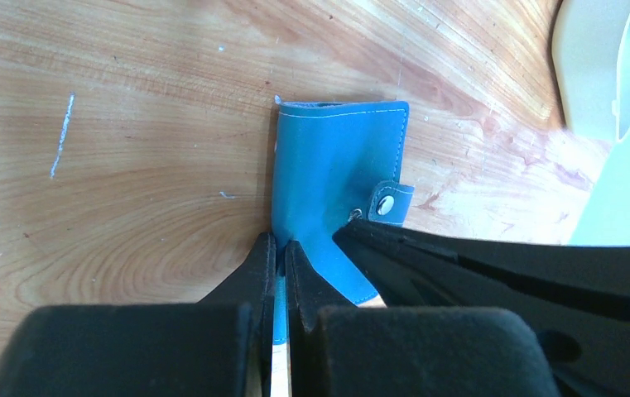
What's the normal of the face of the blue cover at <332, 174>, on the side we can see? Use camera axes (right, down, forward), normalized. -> (0.68, 0.35, -0.64)
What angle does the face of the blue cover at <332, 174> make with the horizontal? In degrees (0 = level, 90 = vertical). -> 2 degrees.
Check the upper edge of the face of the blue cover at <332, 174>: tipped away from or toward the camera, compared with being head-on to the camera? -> Toward.
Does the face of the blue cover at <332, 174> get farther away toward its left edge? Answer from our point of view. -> No.
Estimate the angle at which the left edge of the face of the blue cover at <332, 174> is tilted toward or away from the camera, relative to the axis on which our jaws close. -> Toward by 40 degrees.
